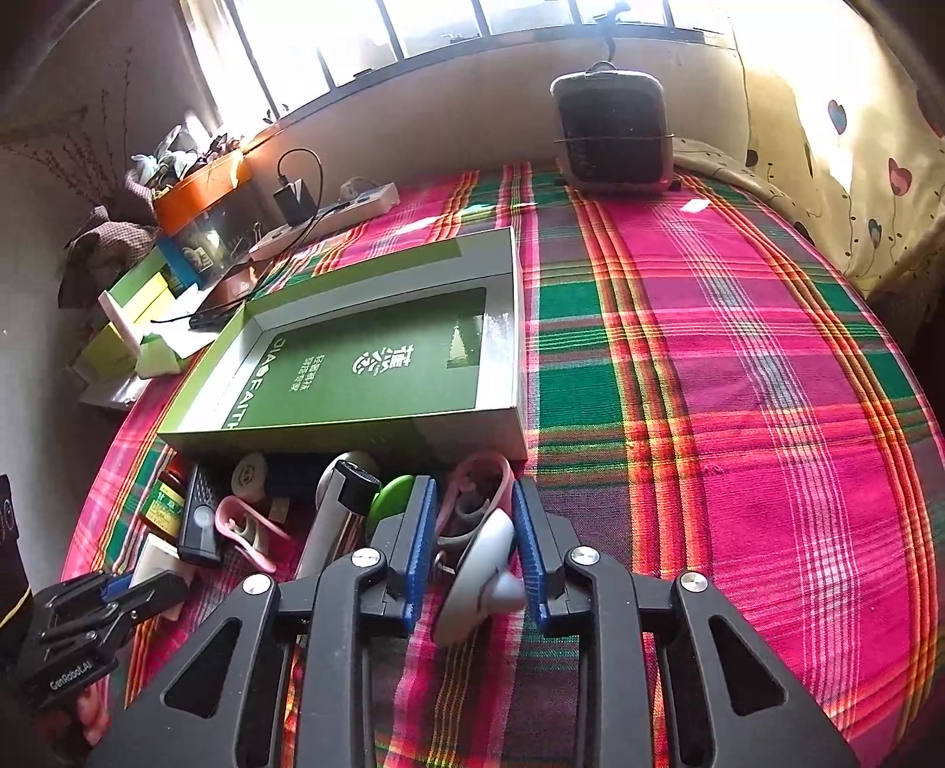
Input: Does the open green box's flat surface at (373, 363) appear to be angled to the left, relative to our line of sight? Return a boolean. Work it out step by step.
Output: Normal (right, down, forward): x=-0.25, y=-0.65, z=-0.72
Result: True
